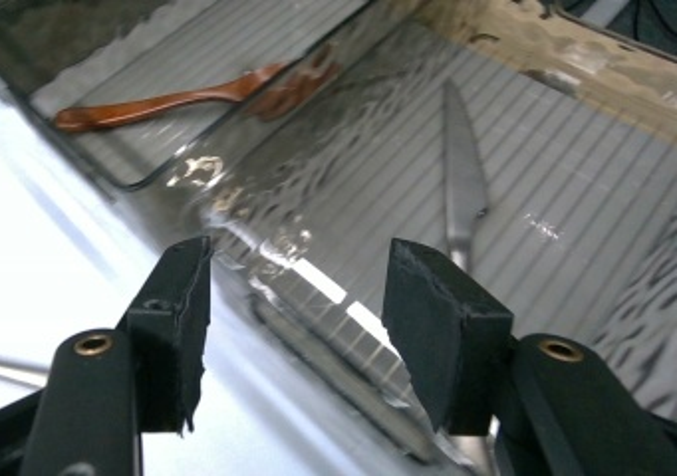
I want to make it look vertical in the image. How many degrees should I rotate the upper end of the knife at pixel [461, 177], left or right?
Turn it right by 2 deg
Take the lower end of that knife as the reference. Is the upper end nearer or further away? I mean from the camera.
Further away
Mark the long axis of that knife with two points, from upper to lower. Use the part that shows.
[457, 78] and [465, 272]
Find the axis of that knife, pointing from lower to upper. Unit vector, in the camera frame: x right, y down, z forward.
[0.10, -0.87, 0.49]
